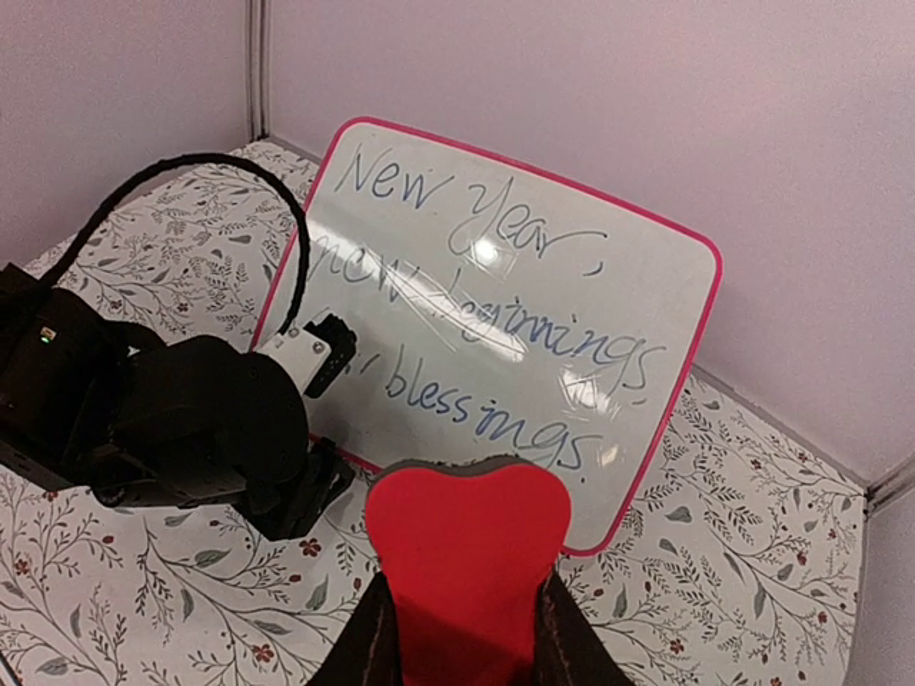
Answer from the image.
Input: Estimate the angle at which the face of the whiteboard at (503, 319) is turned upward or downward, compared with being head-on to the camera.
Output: upward by 3°
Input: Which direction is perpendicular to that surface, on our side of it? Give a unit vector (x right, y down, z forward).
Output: [-0.16, 0.00, -0.99]
